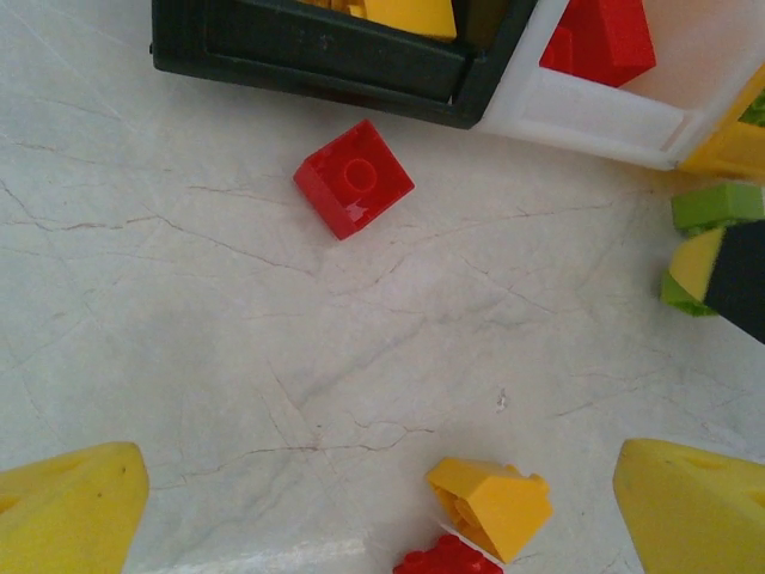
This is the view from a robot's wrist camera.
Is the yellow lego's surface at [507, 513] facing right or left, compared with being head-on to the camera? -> right
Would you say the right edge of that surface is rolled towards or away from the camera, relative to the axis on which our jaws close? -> away from the camera
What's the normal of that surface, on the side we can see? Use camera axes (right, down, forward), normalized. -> (0.40, -0.10, -0.91)
